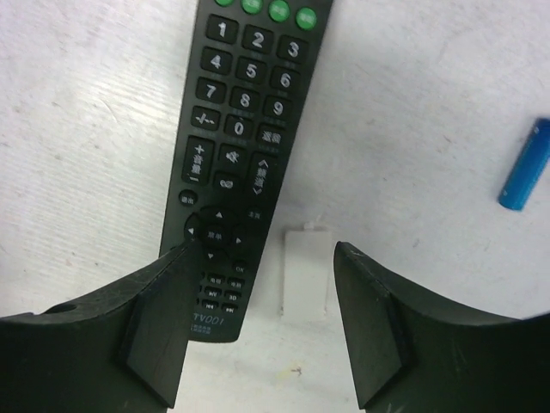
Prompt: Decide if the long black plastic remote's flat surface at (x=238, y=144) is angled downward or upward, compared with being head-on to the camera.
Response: down

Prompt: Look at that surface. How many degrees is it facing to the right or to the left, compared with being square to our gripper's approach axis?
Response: left by 3 degrees

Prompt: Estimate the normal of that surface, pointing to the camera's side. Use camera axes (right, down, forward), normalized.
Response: [-0.04, 0.38, -0.92]

